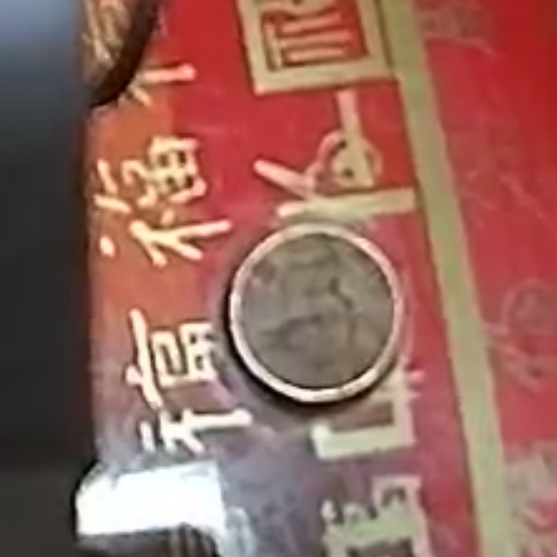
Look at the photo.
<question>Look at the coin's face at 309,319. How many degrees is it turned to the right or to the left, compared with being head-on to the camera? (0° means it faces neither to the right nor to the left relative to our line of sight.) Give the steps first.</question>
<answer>Normal (right, down, forward): (0.16, -0.26, -0.95)
Result: 11° right.</answer>
